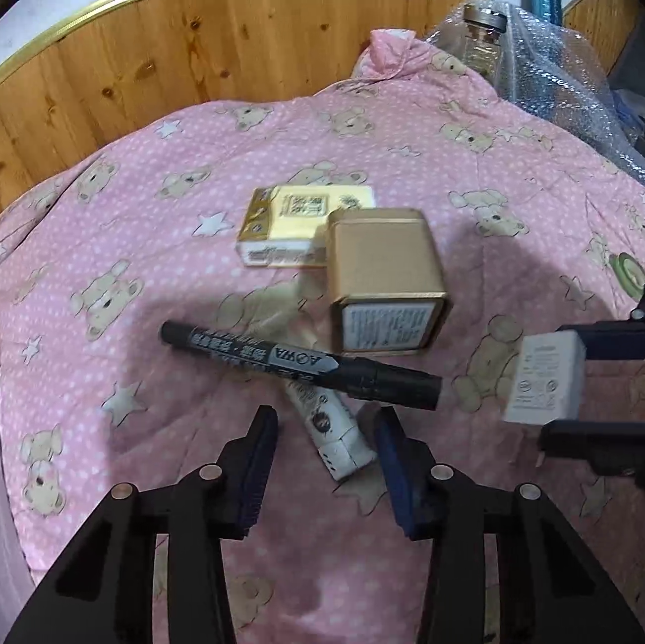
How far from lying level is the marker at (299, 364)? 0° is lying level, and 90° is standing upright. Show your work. Ends: right (439, 395); left (160, 327)
Axis, left to right (right, down, forward): (0.94, 0.18, -0.30)
Up: (-0.05, -0.50, -0.86)
Result: 7 degrees
